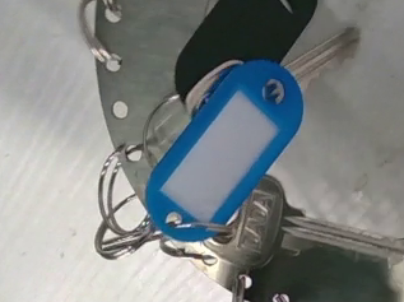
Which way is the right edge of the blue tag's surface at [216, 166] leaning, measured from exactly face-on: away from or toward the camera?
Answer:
Away from the camera.
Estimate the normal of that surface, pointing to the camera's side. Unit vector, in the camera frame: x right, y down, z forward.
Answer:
[0.17, 0.12, -0.98]
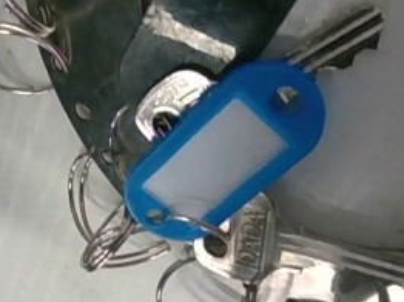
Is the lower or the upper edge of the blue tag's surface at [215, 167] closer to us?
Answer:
The upper edge.
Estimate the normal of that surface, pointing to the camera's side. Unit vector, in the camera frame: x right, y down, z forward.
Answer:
[-0.20, 0.49, -0.85]
